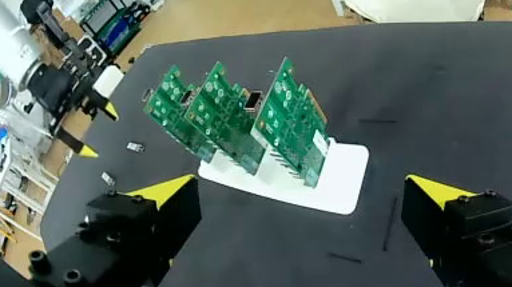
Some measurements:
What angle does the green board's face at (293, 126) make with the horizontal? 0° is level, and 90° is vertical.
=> 89 degrees
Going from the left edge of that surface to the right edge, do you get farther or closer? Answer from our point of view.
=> farther
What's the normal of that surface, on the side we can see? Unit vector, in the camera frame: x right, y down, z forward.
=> x=0.77, y=0.15, z=-0.62
